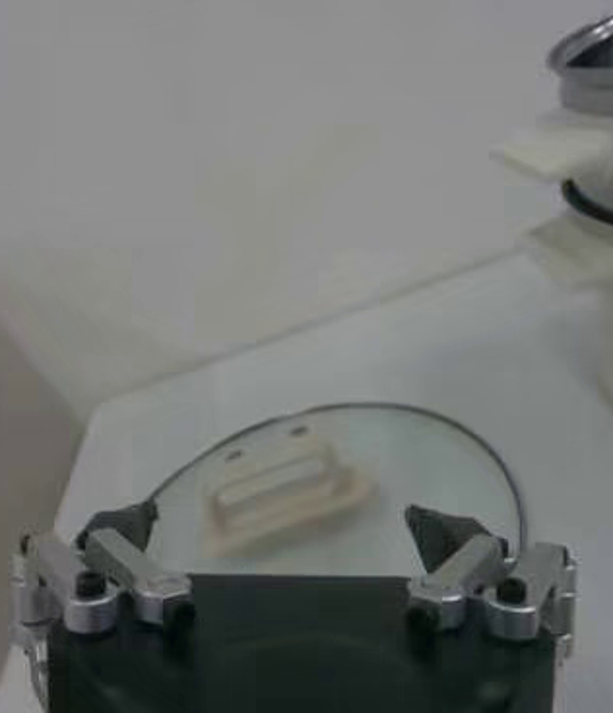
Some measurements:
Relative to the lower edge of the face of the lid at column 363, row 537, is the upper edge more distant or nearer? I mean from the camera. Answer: more distant
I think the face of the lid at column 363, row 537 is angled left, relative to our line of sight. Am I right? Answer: yes
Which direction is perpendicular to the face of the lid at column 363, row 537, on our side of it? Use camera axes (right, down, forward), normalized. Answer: [-0.30, -0.82, -0.49]
